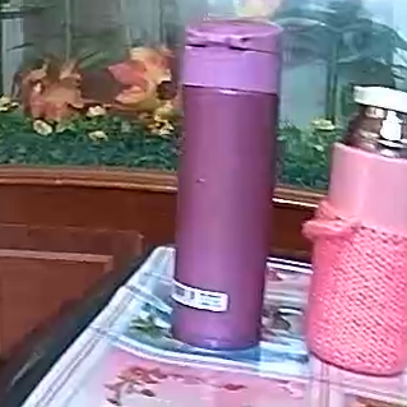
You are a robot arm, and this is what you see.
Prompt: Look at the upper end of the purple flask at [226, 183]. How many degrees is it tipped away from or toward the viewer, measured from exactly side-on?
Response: 7 deg toward the viewer

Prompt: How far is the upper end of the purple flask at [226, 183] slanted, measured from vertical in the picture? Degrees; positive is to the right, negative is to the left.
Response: 4

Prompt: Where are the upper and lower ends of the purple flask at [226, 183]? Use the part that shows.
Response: [235, 18] and [211, 351]

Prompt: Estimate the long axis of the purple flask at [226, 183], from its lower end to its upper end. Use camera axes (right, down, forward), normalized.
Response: x=0.09, y=-0.99, z=-0.14

